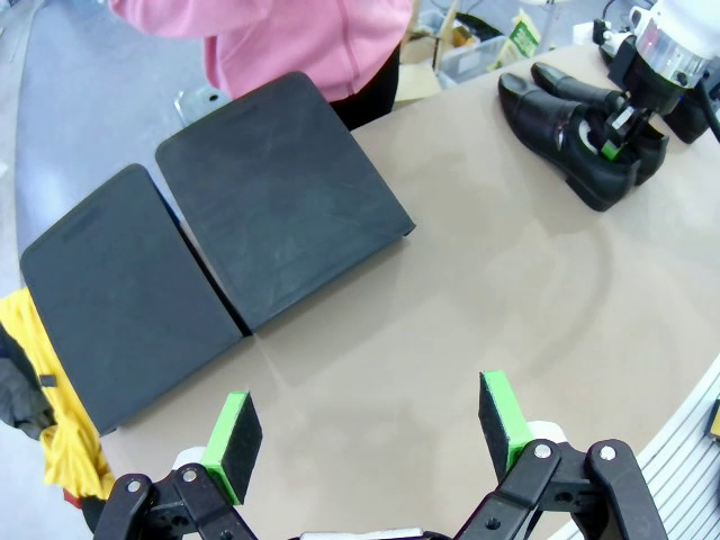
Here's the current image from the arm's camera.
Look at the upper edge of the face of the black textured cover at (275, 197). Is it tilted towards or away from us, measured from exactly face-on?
away
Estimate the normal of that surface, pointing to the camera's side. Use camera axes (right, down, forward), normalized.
x=0.10, y=-0.18, z=-0.98
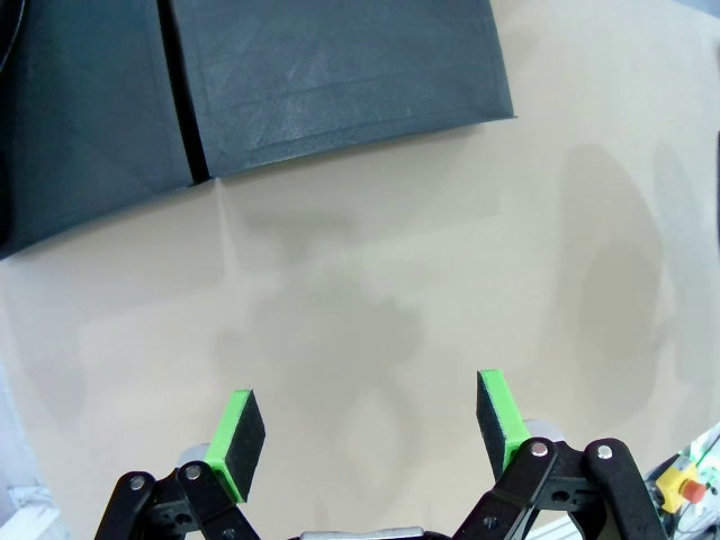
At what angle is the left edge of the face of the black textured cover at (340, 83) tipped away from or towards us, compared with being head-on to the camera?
towards by 7 deg
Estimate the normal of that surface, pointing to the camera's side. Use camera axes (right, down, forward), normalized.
x=0.16, y=0.22, z=-0.96
